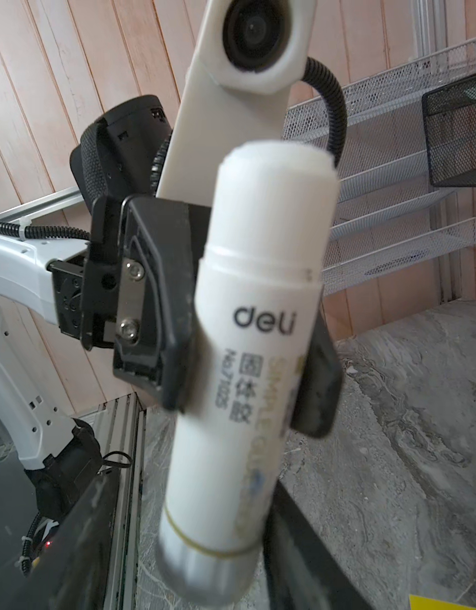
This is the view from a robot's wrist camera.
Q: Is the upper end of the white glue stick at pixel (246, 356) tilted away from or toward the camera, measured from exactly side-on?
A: toward
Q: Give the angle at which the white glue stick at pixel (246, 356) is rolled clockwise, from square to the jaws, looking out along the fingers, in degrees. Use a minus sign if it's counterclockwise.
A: 8
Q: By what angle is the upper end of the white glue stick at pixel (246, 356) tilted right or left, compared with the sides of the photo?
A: right by 10°
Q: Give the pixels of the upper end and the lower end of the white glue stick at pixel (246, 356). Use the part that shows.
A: (283, 141) and (201, 605)
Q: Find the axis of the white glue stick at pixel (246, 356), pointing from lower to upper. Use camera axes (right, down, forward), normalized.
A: [0.17, -0.96, -0.23]
